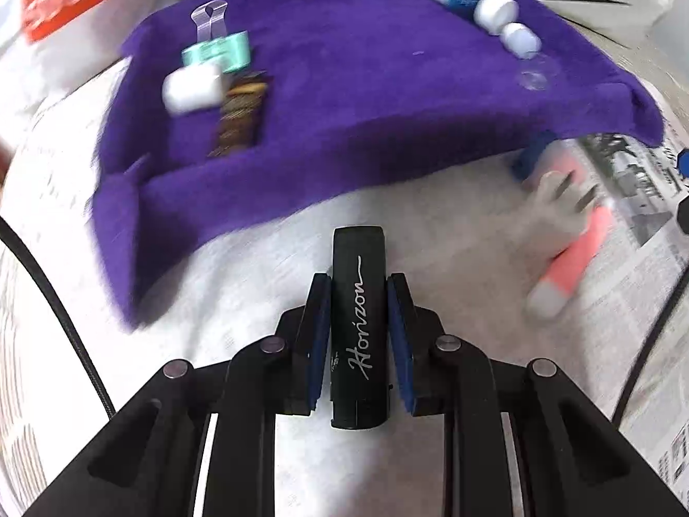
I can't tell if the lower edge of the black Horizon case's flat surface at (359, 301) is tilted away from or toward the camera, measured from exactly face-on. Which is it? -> Toward the camera.
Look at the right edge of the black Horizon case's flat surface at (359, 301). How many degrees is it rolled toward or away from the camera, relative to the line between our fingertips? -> 1 degree toward the camera.
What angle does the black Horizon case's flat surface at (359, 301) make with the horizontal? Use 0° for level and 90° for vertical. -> 3 degrees.
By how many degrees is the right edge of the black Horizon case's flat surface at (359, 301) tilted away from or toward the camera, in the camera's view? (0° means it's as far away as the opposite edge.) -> 0 degrees.
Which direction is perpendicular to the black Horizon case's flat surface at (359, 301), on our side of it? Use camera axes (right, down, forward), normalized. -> (-0.05, -0.39, -0.92)
